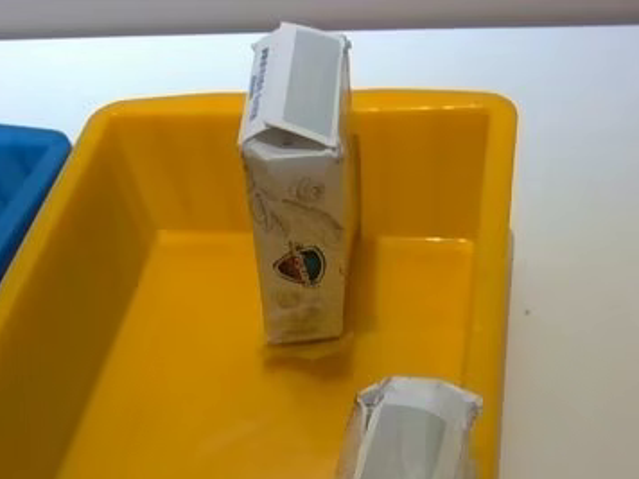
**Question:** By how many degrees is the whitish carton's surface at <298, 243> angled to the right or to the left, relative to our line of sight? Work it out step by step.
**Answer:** Normal (right, down, forward): [0.01, 0.67, -0.74]
Result: 0°.

